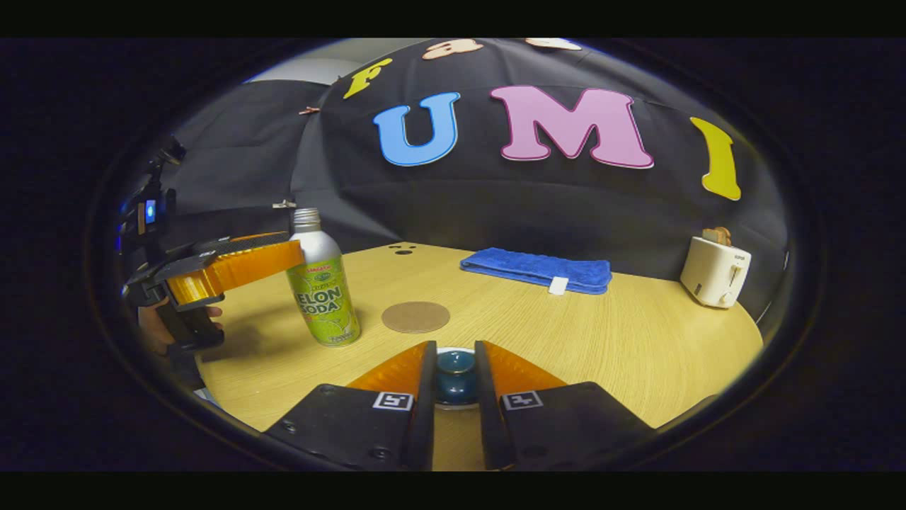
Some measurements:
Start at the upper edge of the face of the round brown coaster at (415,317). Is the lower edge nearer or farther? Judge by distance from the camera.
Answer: Nearer
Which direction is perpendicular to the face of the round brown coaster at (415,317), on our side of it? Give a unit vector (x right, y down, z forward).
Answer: (-0.01, -0.97, -0.26)
